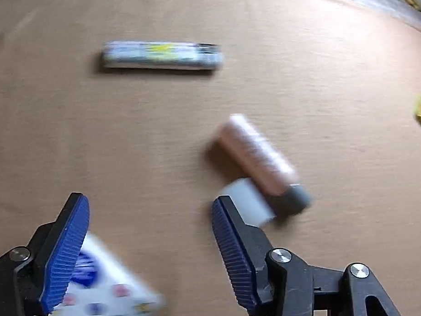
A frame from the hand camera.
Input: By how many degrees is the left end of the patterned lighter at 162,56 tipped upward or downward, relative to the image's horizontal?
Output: up by 3°
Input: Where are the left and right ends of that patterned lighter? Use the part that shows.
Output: 101,53 and 222,60
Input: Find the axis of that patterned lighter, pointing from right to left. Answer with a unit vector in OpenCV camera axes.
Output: [-0.97, -0.03, -0.24]
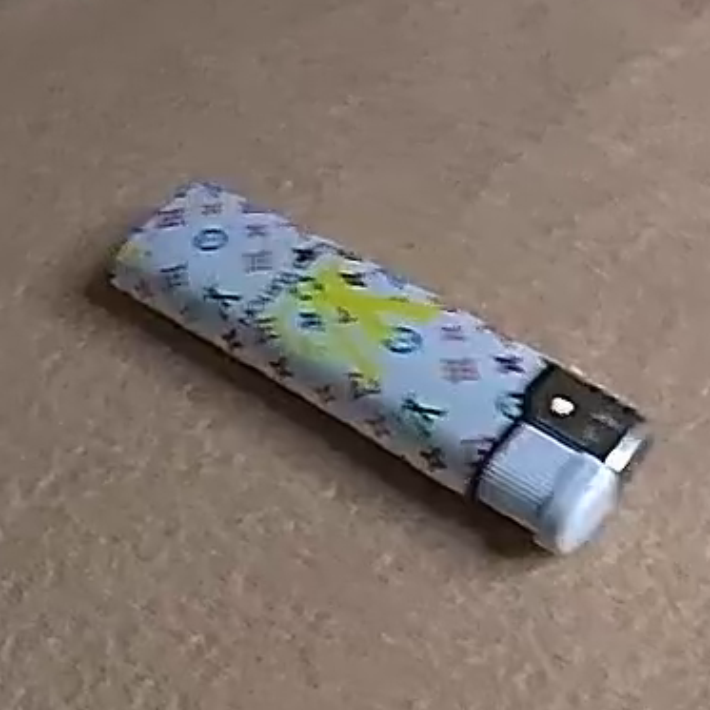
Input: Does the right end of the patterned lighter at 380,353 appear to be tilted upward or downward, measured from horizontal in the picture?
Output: down
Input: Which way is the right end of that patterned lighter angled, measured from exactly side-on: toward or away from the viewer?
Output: toward
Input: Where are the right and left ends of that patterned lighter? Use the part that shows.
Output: 618,506 and 135,213
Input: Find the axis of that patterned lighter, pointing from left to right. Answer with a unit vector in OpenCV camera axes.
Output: [0.75, 0.47, -0.47]
